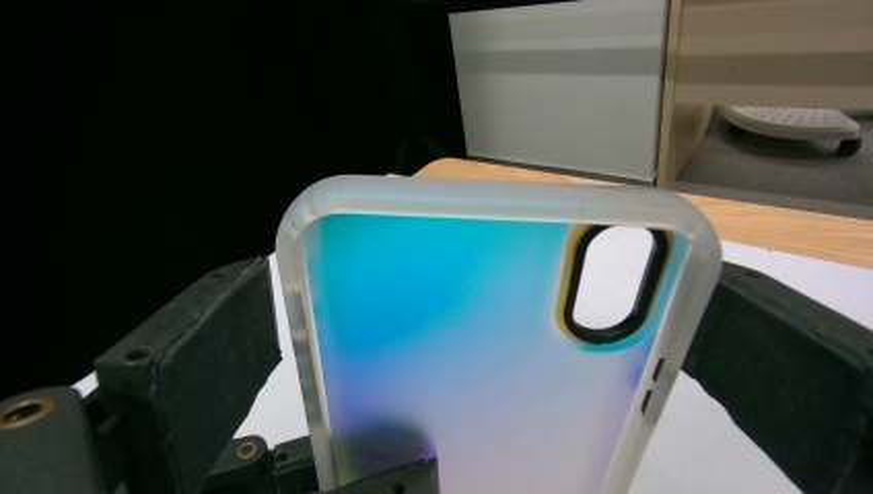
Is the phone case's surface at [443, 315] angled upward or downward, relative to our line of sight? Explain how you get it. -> Normal (right, down, forward): x=0.01, y=0.53, z=-0.85
Result: Down.
